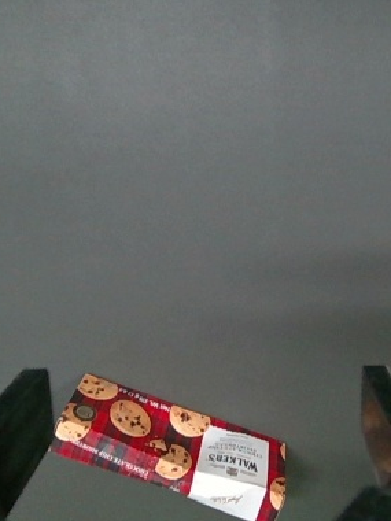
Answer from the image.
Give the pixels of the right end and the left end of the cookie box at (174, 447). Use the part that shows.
(287, 487) and (63, 408)
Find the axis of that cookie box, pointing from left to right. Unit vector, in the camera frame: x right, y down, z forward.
x=0.94, y=0.33, z=-0.05
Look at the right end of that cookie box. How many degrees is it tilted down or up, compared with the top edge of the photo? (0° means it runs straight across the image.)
down by 19 degrees
